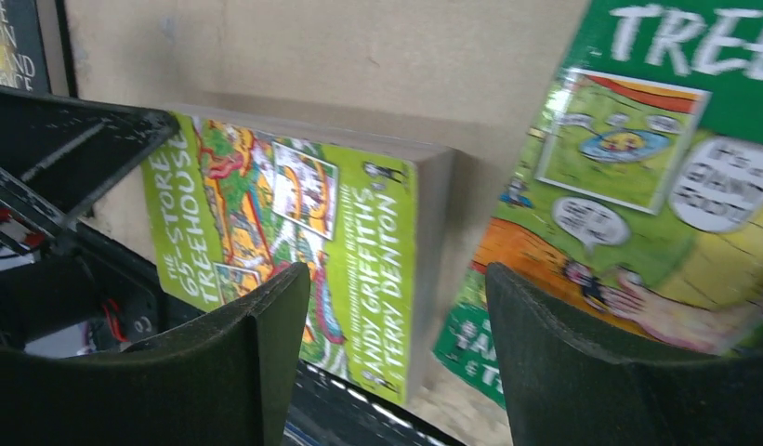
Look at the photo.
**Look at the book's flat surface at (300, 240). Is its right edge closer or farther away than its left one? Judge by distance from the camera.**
Closer.

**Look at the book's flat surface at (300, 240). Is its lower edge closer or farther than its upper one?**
Farther.

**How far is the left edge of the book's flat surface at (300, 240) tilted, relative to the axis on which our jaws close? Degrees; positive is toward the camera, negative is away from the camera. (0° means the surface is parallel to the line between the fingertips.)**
-29

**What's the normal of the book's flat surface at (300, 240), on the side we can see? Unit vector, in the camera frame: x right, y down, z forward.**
[-0.52, 0.30, -0.80]

